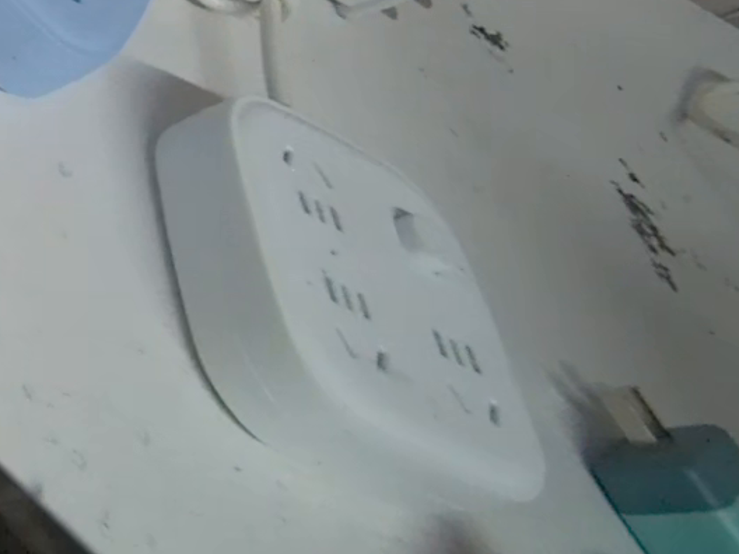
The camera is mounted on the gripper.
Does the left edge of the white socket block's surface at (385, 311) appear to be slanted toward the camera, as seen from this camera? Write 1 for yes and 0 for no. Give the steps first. Normal (right, down, forward): x=0.83, y=-0.36, z=-0.43
Result: 1
